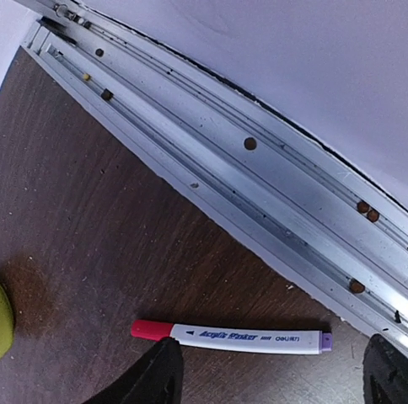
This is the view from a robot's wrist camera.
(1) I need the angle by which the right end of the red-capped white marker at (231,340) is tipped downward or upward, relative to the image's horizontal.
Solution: 5 degrees down
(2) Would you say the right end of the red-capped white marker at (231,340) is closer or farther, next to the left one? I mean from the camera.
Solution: closer
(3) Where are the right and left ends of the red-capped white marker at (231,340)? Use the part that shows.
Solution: (332,343) and (131,325)
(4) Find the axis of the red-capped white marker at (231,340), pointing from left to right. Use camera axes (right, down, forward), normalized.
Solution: [0.91, -0.05, -0.42]
